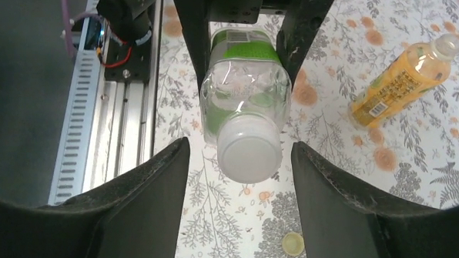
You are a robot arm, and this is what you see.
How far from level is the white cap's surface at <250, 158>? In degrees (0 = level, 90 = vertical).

52°

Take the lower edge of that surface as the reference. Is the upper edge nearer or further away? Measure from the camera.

nearer

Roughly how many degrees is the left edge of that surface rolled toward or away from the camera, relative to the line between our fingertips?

toward by 6°

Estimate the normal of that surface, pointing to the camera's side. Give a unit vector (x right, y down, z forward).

x=0.05, y=0.51, z=-0.86

